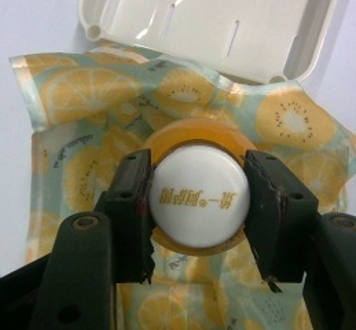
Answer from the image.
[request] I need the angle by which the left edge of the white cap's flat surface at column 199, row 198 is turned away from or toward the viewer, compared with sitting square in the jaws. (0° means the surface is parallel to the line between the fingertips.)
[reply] away by 3°
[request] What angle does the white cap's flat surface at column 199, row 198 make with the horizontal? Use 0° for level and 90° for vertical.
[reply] 7°
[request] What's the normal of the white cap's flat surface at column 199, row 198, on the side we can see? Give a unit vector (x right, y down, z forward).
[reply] (-0.02, 0.06, -1.00)
